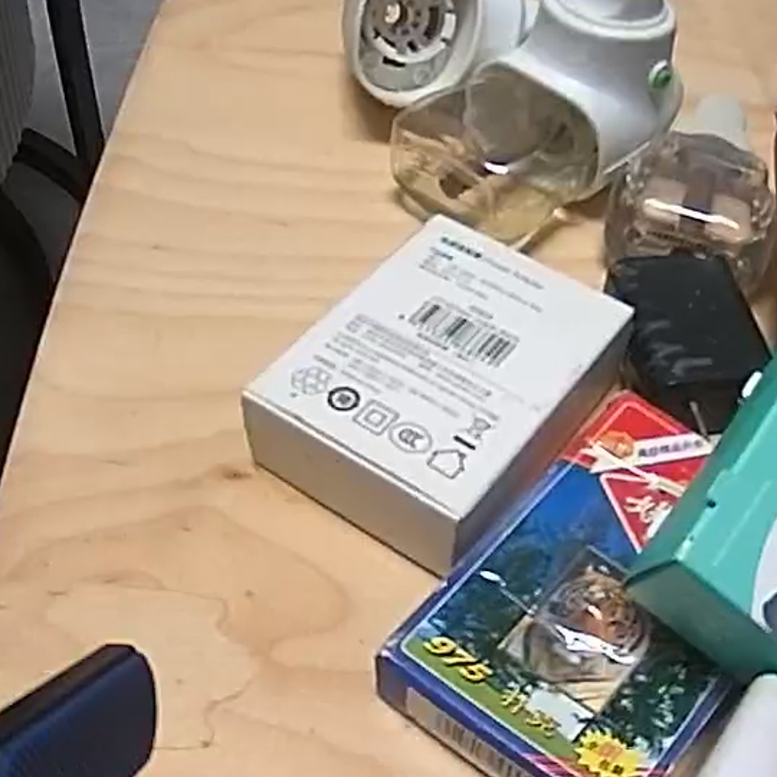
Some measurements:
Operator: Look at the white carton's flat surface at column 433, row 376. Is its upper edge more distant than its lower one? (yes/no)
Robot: yes
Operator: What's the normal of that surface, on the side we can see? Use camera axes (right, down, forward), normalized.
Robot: [0.01, -0.66, -0.75]
